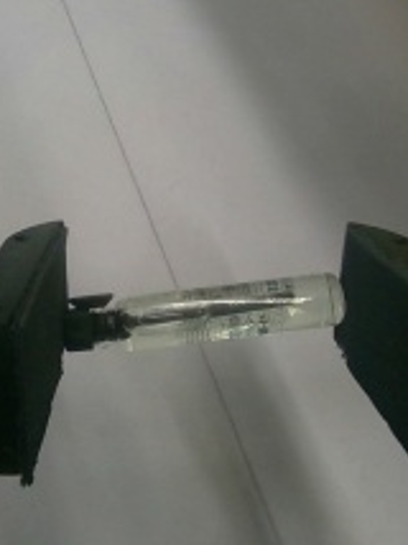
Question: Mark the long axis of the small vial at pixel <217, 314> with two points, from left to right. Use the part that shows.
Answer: <96, 330> and <343, 297>

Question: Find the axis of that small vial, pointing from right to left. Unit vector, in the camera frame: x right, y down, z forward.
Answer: x=-0.97, y=0.12, z=-0.23

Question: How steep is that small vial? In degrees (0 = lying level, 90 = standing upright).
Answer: 6°

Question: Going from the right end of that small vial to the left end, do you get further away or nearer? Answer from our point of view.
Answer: Nearer

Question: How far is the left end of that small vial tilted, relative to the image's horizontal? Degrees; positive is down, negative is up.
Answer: 8

